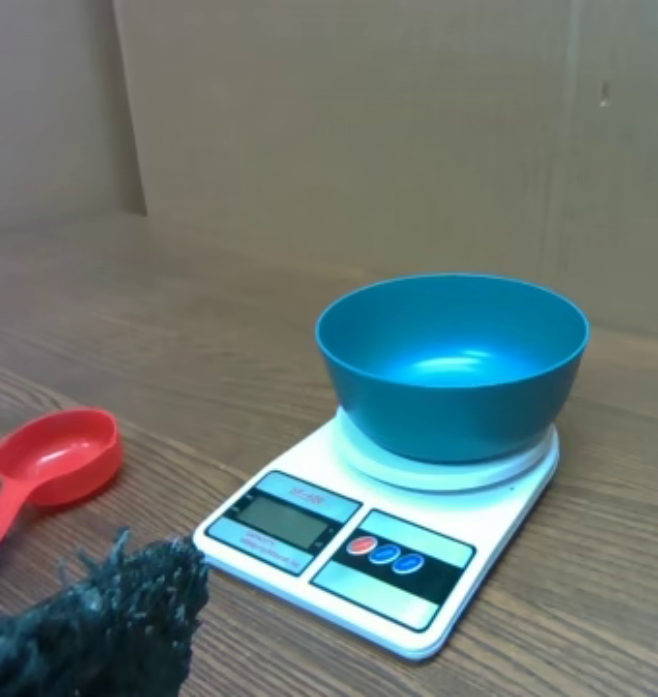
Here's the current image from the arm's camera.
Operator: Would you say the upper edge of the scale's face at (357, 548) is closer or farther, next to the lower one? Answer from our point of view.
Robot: Farther
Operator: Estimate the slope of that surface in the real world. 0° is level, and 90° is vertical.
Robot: 7°
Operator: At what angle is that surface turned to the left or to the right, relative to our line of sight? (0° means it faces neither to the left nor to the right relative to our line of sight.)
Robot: To the left by 11°
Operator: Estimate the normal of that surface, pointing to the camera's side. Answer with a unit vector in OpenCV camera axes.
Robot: [-0.14, -0.85, -0.51]
